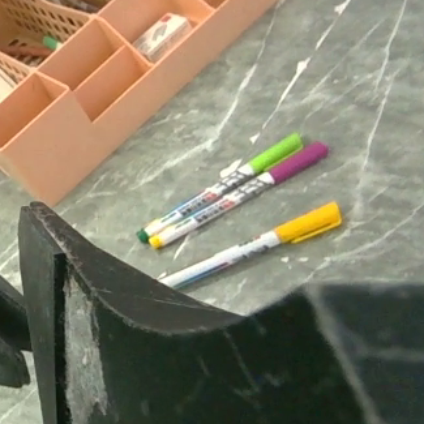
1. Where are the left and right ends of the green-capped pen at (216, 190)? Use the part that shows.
(139, 238) and (302, 138)
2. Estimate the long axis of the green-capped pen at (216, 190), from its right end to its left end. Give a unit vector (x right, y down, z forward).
(-0.83, 0.55, -0.11)
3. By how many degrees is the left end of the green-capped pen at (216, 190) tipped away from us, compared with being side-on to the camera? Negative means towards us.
-8
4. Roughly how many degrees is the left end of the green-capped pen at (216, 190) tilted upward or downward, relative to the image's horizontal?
31 degrees downward
